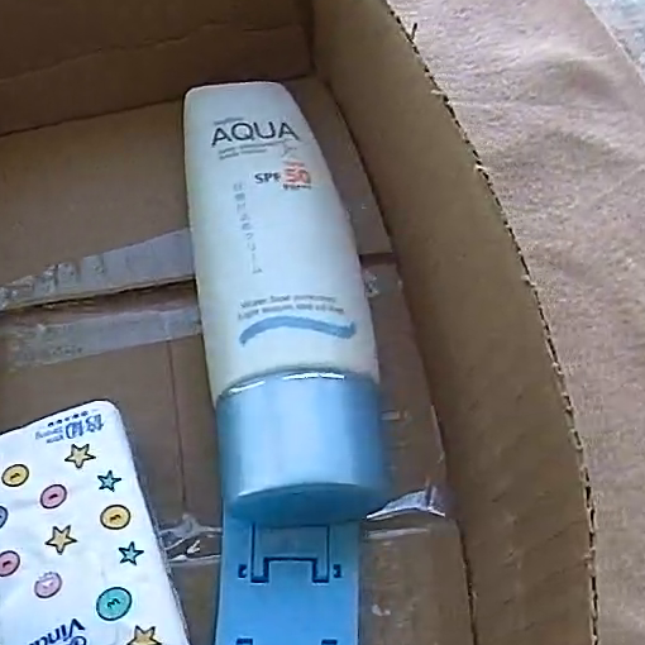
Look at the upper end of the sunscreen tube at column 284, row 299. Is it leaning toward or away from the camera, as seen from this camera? away
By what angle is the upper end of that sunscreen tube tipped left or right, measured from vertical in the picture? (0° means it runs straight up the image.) left by 10°
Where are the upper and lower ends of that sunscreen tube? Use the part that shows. column 233, row 79 and column 309, row 525
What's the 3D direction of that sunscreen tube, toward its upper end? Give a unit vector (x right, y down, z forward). (-0.15, -0.84, 0.53)
